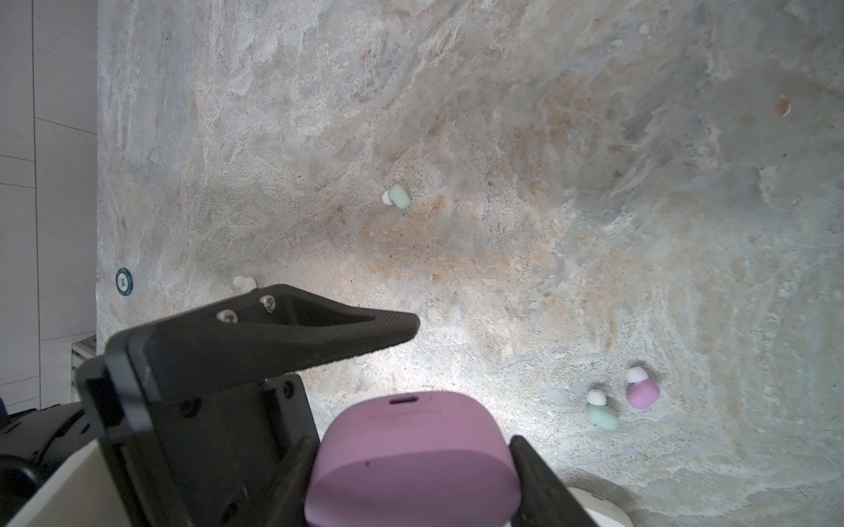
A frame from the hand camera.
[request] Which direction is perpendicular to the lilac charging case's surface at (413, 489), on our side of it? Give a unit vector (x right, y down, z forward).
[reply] (0.07, 0.21, -0.97)
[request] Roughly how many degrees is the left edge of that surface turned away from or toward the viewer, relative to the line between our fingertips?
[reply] Toward by 1°
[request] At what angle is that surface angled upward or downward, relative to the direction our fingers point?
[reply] Up by 11°
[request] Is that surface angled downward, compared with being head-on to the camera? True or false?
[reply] True
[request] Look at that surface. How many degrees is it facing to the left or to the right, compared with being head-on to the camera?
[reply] Right by 3°
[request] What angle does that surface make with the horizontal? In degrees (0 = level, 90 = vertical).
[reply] 25°
